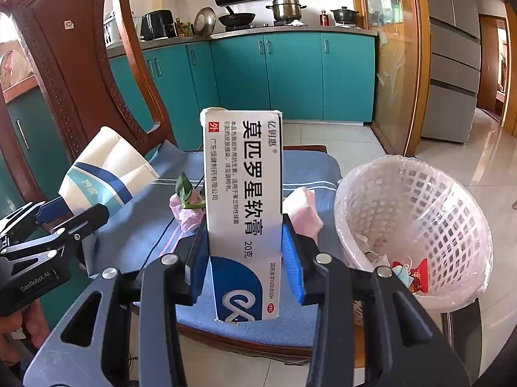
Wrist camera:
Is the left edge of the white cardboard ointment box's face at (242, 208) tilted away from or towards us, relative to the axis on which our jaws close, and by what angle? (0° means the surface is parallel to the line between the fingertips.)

6° towards us

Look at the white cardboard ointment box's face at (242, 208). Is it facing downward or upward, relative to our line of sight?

downward

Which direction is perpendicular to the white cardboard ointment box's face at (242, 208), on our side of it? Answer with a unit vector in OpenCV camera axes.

(0.16, 0.18, -0.97)

